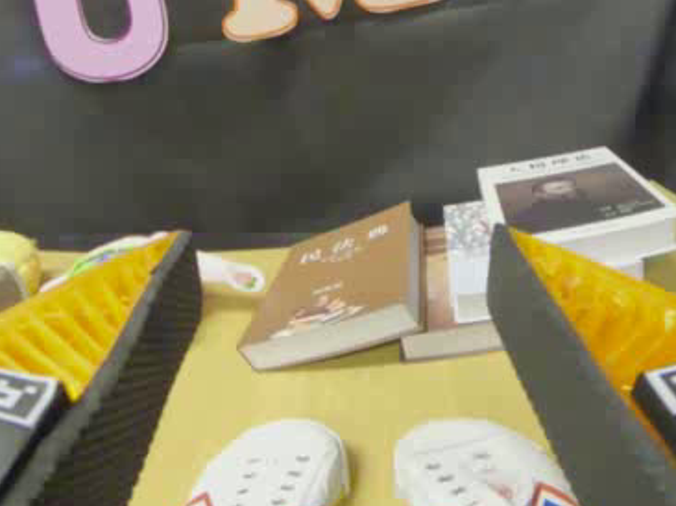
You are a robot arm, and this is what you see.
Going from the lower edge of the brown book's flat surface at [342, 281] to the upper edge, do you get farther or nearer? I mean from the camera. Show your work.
Normal (right, down, forward): (-0.46, -0.81, -0.37)
Result: Farther.

